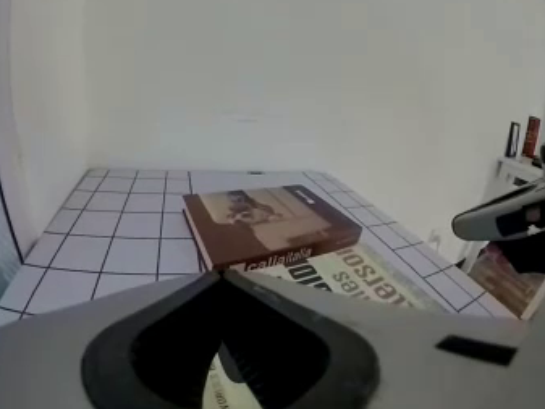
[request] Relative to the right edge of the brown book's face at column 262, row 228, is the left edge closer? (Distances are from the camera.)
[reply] yes
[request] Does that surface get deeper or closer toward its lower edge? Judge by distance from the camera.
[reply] closer
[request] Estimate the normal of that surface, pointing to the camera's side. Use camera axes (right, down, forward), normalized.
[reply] x=0.18, y=-0.86, z=-0.49
